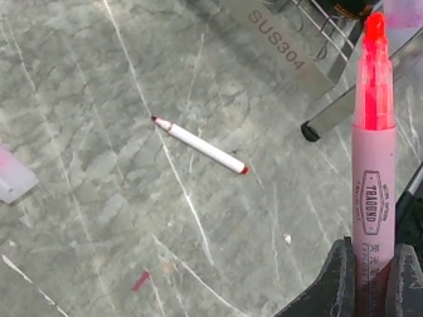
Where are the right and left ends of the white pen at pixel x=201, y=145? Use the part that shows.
x=247, y=171 and x=151, y=117
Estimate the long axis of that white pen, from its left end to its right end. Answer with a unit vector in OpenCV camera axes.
x=0.83, y=0.49, z=0.28
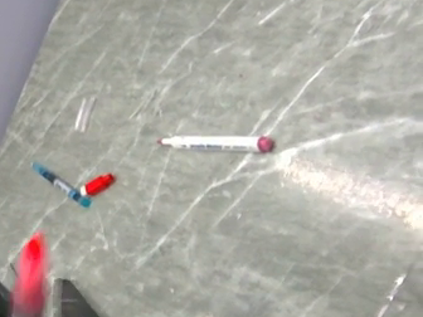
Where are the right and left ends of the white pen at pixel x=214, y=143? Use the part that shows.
x=274, y=145 and x=157, y=141
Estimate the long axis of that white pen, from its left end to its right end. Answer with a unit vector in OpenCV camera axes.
x=0.85, y=0.07, z=-0.53
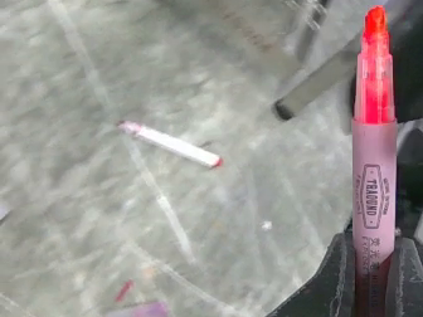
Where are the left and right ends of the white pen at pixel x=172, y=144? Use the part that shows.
x=119, y=122 and x=221, y=165
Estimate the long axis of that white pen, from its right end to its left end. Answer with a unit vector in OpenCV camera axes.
x=-0.86, y=-0.38, z=-0.34
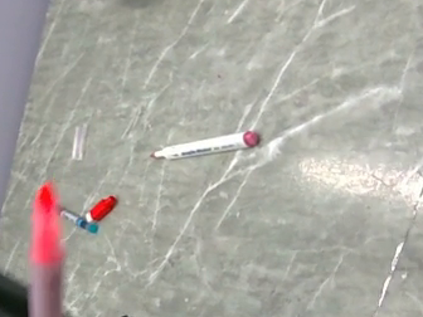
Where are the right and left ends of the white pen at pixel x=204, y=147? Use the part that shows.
x=259, y=138 and x=151, y=156
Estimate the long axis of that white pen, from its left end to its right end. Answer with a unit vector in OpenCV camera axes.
x=0.81, y=-0.10, z=-0.57
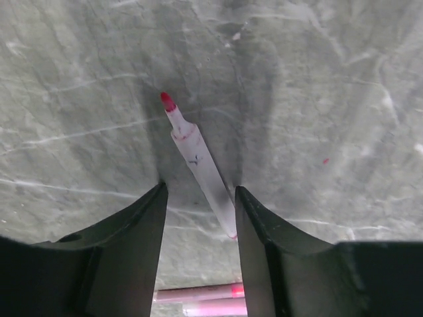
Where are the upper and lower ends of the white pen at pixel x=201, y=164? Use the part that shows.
x=163, y=92 and x=238, y=237
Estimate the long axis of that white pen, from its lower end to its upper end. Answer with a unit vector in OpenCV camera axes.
x=-0.32, y=-0.69, z=-0.65
